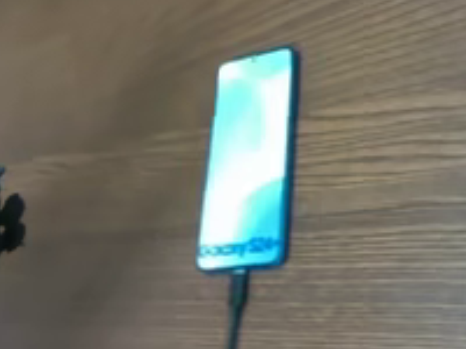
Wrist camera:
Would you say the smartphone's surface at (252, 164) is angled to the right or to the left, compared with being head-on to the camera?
left
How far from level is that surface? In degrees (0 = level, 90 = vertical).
0°
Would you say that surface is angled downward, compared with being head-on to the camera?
no
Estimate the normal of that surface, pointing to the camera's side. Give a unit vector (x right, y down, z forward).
x=-0.64, y=-0.25, z=-0.73
